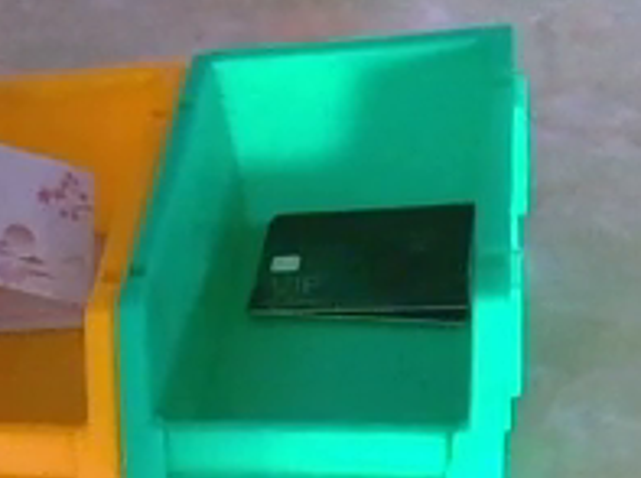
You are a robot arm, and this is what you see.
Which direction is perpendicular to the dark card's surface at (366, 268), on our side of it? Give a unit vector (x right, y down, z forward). [-0.12, -0.73, -0.67]
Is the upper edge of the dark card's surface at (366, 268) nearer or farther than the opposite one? Farther
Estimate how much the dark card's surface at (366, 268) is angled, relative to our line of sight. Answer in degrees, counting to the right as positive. -8
